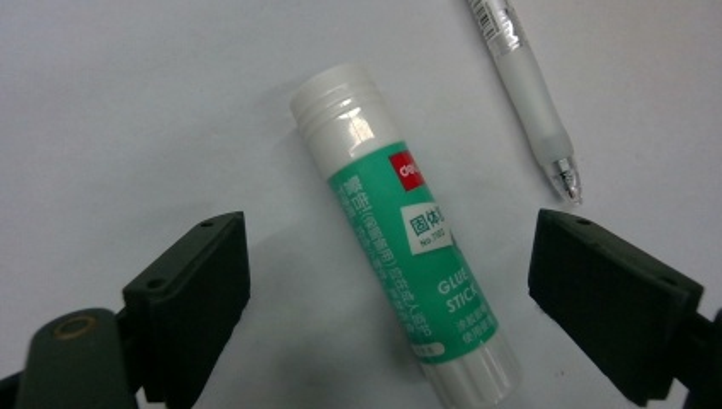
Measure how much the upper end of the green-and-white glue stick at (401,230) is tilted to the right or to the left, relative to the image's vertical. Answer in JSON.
{"direction": "left", "degrees": 28}
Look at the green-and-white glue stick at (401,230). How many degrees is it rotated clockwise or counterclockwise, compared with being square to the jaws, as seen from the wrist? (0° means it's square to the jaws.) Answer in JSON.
{"direction": "CCW", "degrees": 30}
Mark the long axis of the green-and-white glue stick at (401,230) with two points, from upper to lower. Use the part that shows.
(316,75) and (494,404)
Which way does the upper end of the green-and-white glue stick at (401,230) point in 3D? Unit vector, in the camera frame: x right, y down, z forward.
[-0.47, -0.88, 0.06]
